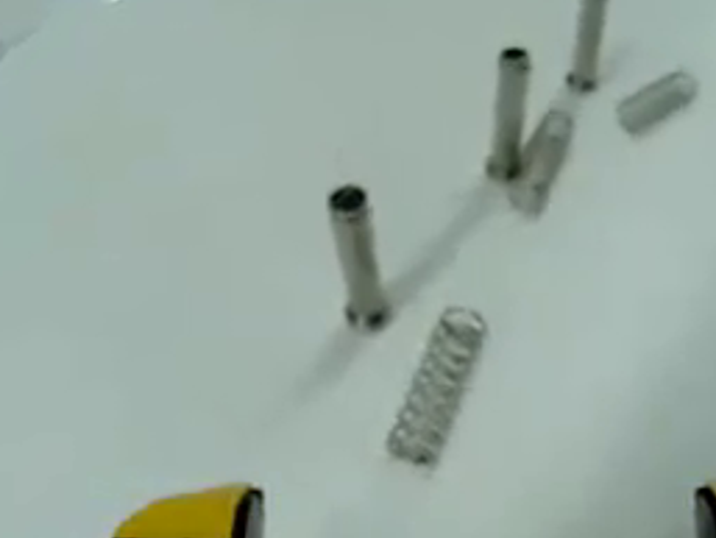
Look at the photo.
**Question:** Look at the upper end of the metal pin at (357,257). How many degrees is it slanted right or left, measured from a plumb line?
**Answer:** 0°.

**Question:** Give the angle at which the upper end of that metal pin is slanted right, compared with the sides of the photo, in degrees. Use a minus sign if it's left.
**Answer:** -10

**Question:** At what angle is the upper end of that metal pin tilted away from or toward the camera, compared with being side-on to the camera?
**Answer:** 52° toward.

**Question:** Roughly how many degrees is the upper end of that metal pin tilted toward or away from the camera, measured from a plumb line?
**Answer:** 0°.

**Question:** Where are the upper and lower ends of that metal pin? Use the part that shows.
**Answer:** (345,186) and (371,328)

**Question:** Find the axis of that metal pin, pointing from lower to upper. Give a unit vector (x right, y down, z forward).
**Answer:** (-0.11, -0.61, -0.79)

